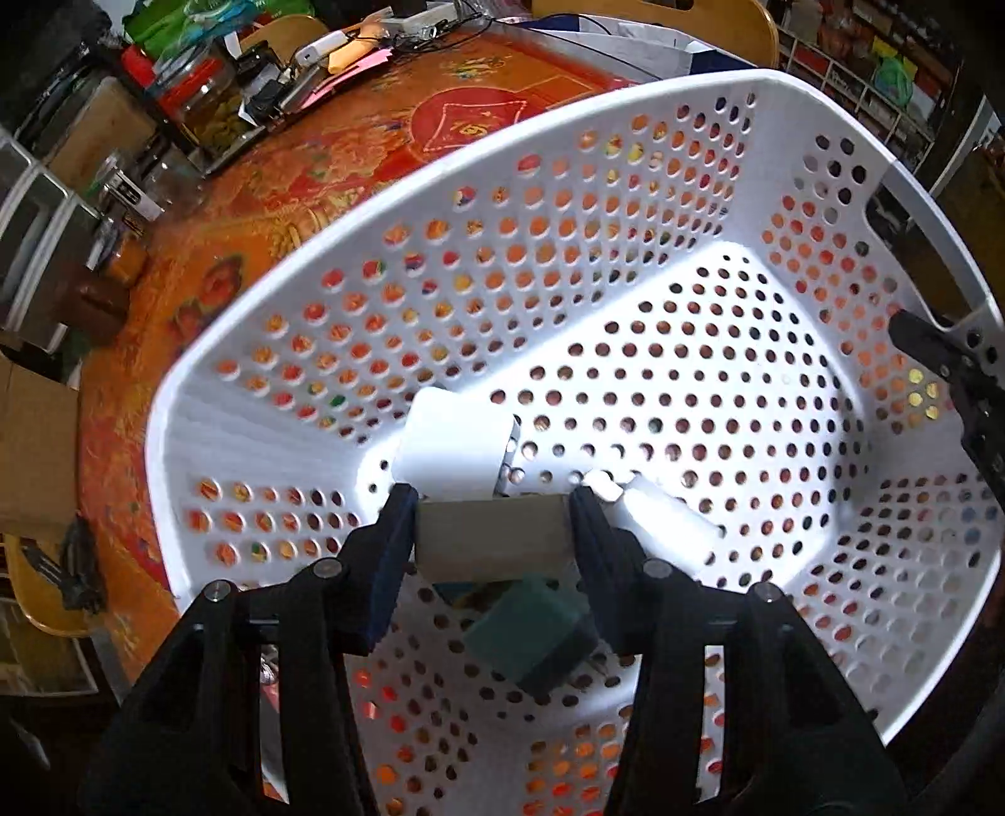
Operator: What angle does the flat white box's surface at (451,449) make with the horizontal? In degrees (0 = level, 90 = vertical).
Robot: 4 degrees
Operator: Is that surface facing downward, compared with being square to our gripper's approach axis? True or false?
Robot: false
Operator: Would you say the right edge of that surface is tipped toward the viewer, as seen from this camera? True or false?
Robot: true
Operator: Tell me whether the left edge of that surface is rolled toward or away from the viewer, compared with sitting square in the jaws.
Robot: away
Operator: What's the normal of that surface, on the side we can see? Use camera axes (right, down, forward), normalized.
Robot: [-0.13, -0.21, -0.97]
